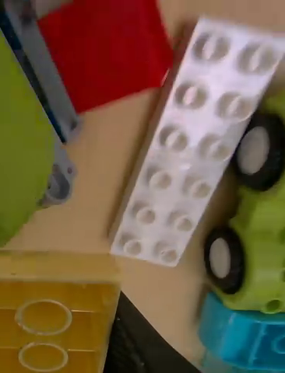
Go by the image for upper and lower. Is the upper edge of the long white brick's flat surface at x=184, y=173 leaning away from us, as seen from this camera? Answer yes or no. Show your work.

Normal (right, down, forward): x=0.14, y=0.41, z=-0.90
Result: No

